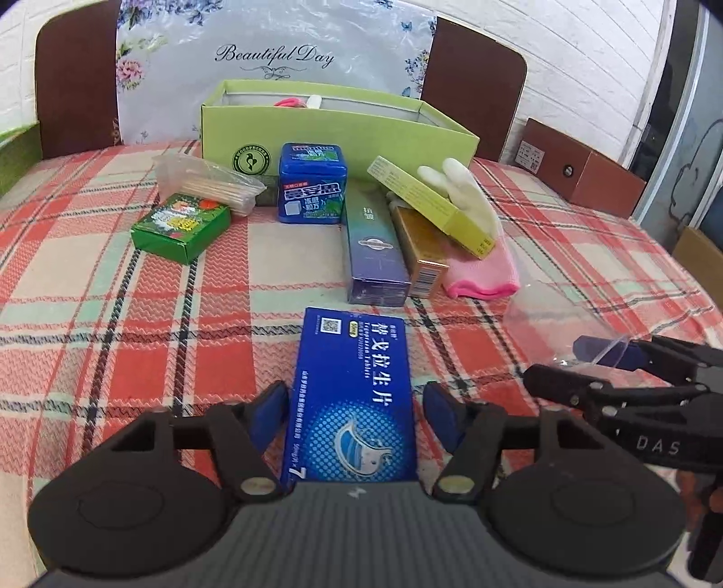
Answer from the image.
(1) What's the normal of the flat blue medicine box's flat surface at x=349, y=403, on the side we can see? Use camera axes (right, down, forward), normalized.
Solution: x=0.13, y=-0.74, z=-0.66
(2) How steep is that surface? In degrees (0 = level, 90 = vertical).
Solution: 4°.
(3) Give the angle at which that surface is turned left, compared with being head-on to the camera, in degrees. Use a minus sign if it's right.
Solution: -7
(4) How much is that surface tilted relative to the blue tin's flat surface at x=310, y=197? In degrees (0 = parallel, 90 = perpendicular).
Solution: 89°.
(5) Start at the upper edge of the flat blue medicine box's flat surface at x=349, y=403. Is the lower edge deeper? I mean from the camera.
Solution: No.
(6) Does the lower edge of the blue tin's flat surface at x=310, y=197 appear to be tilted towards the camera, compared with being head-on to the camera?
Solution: No.
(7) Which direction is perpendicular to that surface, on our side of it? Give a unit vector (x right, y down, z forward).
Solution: x=0.18, y=0.69, z=-0.70
